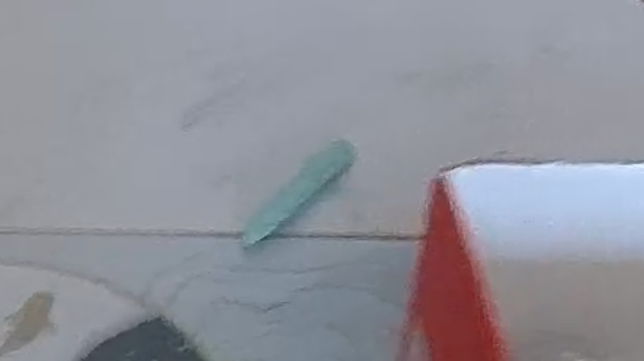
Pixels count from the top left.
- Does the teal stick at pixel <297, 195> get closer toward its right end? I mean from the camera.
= No.
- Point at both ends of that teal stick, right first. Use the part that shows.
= <352, 144> and <243, 246>
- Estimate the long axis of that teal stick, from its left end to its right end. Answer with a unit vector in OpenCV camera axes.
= (0.54, -0.50, 0.68)
